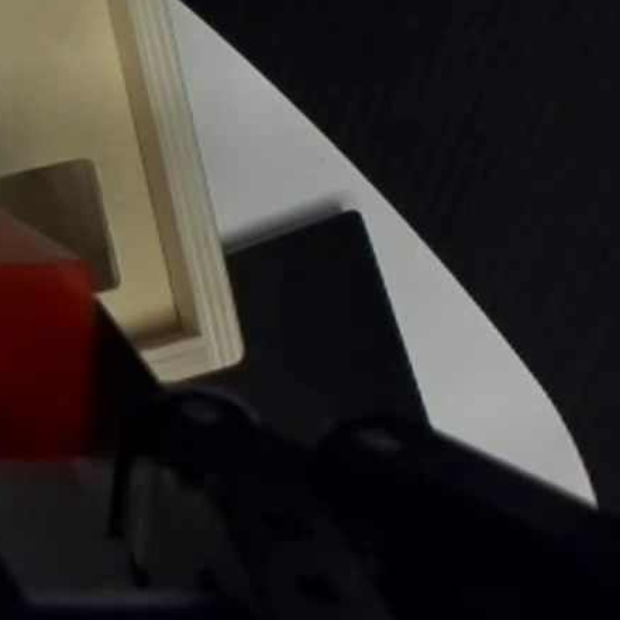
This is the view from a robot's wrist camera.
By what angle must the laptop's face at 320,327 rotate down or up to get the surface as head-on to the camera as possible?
Turn it 6 deg up
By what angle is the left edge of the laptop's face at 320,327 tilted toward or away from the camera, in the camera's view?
32 deg toward
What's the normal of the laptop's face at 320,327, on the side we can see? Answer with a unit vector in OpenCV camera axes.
x=0.52, y=0.08, z=-0.85
